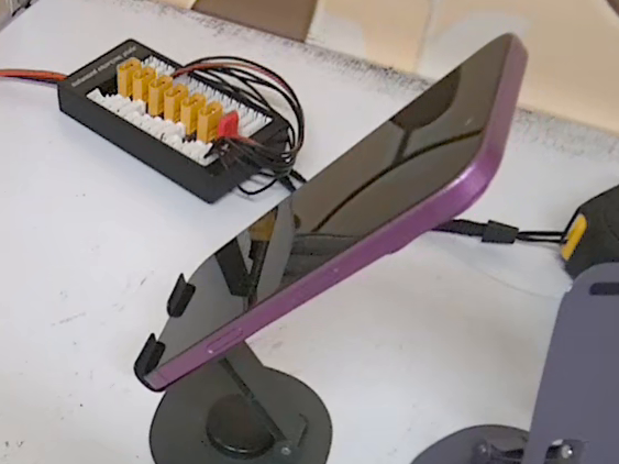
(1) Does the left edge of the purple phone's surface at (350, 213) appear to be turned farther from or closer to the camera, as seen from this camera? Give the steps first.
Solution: Normal (right, down, forward): [-0.65, -0.69, -0.31]
Result: farther
